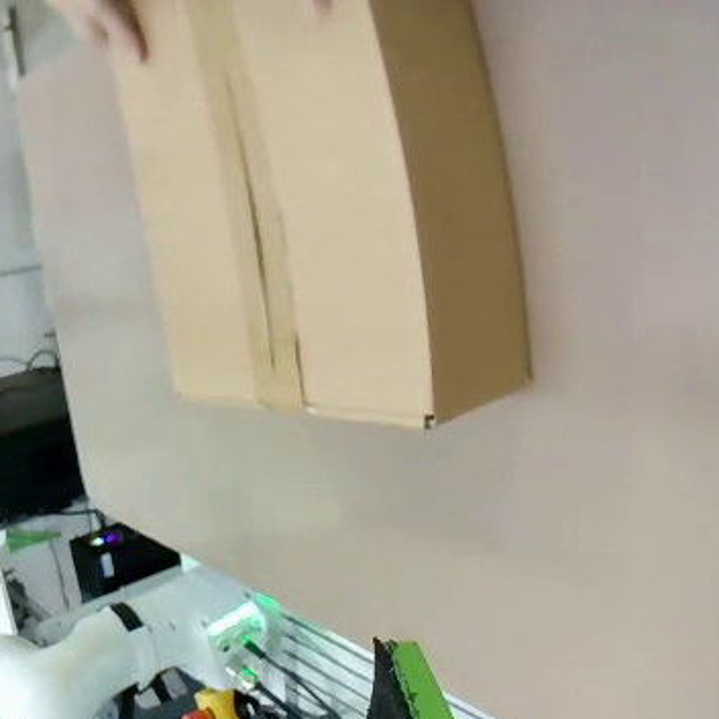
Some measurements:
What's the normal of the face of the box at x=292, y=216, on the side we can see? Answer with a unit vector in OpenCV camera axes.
(-0.66, 0.22, -0.72)
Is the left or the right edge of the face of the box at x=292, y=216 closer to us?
right
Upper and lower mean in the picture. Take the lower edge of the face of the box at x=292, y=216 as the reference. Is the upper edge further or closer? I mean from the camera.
closer
